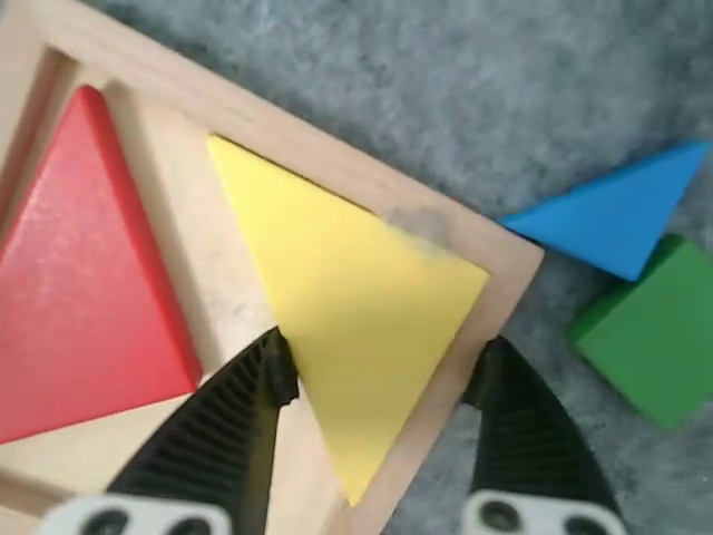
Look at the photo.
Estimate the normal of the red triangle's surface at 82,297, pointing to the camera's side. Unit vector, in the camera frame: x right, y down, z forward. [0.02, 0.26, -0.96]
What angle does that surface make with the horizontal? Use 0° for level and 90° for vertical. 2 degrees
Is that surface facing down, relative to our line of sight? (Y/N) Y
